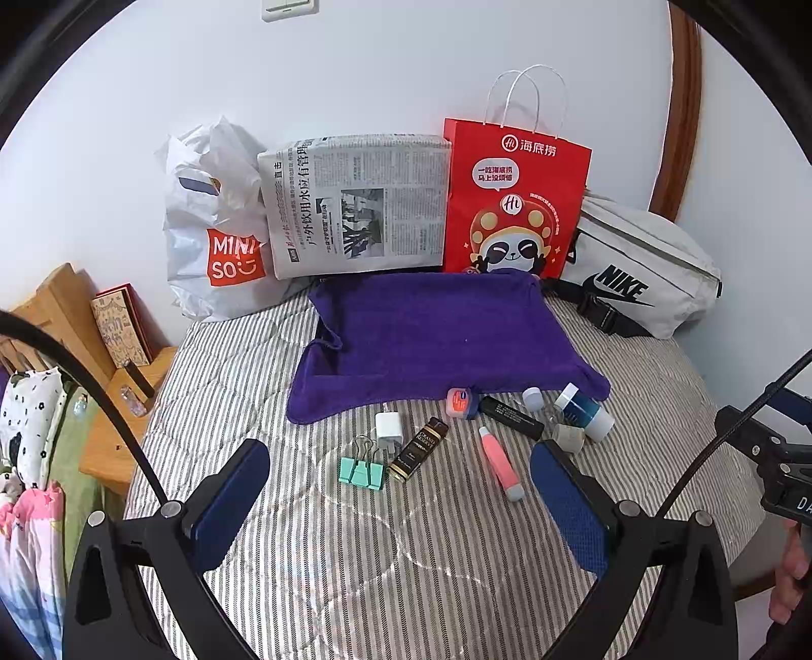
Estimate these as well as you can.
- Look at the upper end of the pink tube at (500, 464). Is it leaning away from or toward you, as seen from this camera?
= away from me
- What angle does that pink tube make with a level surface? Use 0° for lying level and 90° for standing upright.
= 1 degree
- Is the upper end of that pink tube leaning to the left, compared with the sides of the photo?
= yes
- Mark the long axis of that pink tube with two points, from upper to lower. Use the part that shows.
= (480, 427) and (519, 500)
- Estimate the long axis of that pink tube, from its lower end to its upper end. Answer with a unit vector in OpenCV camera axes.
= (-0.31, -0.61, 0.73)
